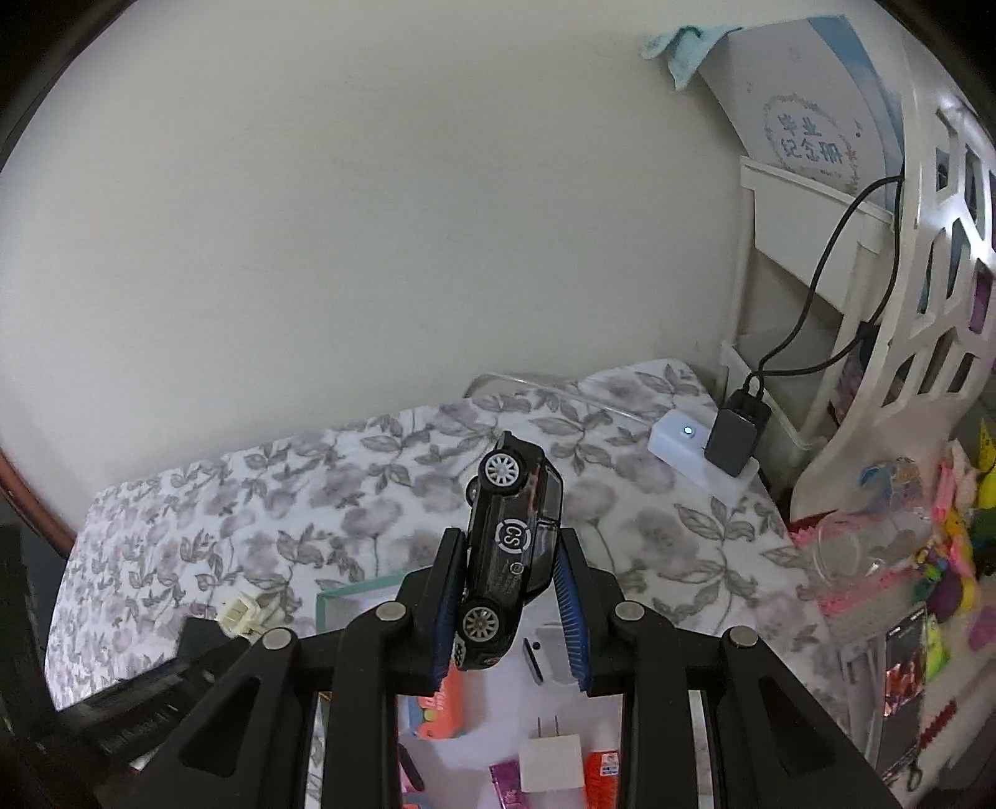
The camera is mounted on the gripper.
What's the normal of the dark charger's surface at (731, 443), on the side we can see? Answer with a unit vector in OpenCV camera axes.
x=-0.73, y=0.51, z=-0.45

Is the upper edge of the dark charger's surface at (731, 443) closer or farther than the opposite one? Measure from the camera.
Closer.

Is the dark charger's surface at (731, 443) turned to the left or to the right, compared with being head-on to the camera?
Left.

